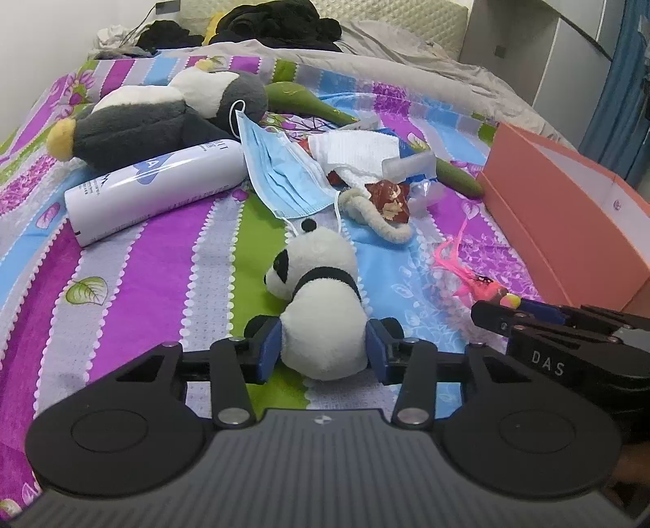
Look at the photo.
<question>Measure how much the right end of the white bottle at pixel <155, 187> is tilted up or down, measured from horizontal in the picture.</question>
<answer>21° up</answer>
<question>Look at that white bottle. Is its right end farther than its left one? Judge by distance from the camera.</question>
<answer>Yes</answer>
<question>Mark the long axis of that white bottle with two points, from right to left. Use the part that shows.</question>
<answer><244, 157> and <70, 223></answer>
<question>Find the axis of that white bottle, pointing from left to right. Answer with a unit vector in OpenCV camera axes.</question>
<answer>[0.69, -0.42, 0.59]</answer>
